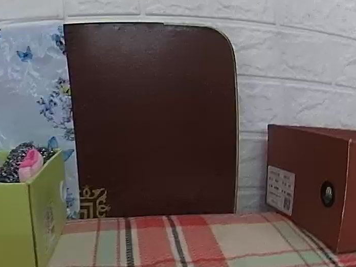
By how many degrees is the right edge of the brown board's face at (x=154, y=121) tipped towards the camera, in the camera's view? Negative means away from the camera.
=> -9
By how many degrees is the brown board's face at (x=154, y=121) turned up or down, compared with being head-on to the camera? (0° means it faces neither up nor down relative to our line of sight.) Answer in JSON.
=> {"direction": "down", "degrees": 1}
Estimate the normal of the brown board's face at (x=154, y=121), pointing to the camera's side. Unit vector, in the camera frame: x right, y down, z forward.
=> (0.22, 0.05, -0.98)
